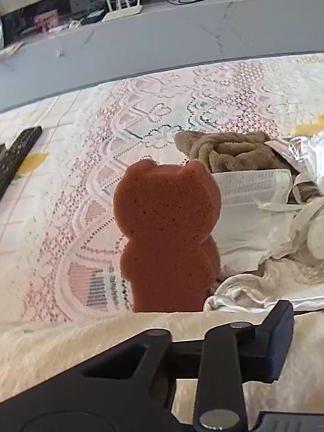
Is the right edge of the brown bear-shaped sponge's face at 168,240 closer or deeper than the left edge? closer
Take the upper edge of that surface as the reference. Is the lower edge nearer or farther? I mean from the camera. farther
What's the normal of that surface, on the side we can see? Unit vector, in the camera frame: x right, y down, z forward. x=-0.20, y=0.30, z=-0.93
